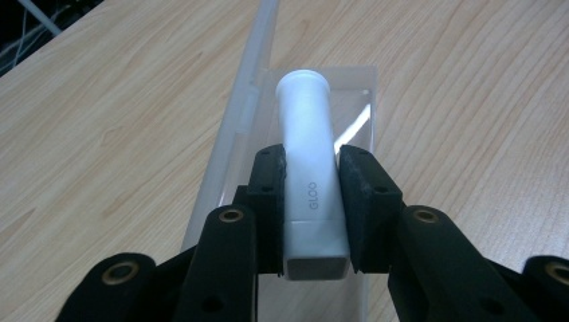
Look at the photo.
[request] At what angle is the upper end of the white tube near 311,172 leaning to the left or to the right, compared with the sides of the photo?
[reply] to the left by 4 degrees
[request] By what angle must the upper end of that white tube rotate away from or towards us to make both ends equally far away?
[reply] turn it towards us by 35 degrees
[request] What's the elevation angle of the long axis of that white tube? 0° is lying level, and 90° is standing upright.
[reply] 5 degrees
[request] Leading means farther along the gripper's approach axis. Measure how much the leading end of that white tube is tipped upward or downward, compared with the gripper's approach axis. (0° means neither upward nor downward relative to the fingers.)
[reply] upward by 39 degrees
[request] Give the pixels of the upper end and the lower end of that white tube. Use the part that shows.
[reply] 304,69 and 318,279
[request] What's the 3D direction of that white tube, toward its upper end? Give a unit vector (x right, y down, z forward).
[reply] x=0.00, y=-0.83, z=0.55
